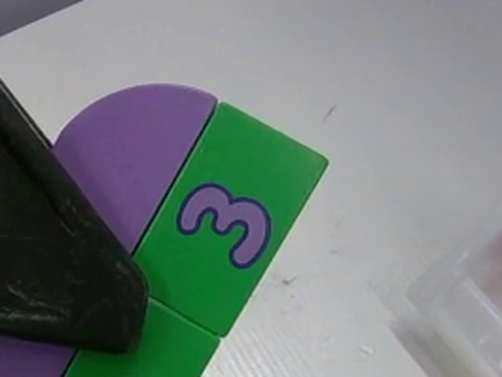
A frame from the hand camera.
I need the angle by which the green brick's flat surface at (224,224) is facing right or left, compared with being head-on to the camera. right by 3 degrees
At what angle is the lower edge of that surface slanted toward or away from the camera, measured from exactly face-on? toward by 2 degrees
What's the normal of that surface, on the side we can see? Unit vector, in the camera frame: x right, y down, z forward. [0.08, -0.08, -0.99]
